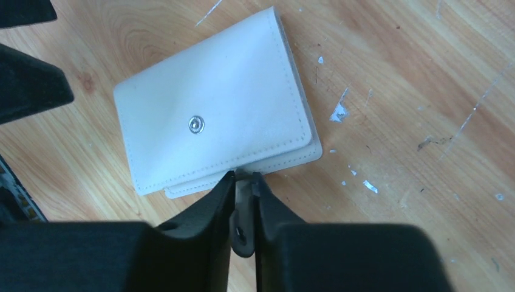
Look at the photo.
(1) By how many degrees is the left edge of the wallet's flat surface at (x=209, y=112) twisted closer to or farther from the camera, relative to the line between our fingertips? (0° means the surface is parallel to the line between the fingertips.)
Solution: 19 deg farther
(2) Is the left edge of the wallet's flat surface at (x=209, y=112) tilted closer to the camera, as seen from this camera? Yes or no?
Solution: no
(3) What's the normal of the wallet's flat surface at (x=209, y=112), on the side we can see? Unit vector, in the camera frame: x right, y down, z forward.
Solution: [-0.32, 0.01, -0.95]
